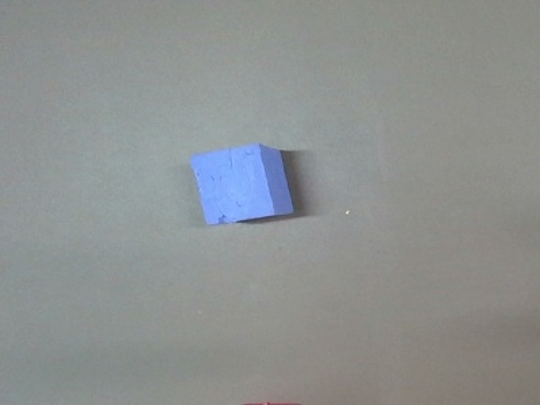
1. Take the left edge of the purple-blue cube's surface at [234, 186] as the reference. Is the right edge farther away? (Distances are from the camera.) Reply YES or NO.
NO
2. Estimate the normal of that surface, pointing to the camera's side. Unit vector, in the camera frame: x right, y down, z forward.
(-0.31, 0.03, -0.95)
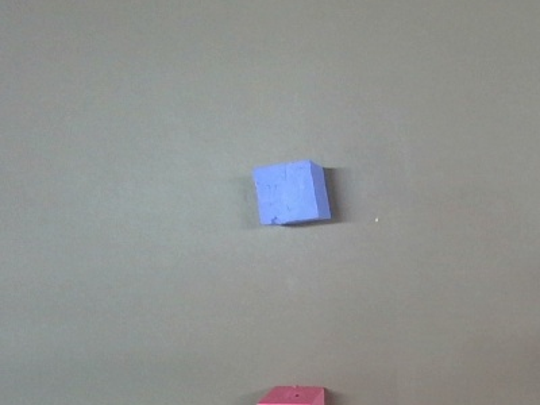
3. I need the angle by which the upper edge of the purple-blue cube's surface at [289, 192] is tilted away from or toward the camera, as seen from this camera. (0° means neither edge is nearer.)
3 degrees away from the camera
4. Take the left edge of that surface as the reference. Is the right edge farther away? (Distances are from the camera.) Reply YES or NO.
NO
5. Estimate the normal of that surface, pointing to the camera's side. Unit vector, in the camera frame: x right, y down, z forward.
(-0.32, -0.04, -0.95)
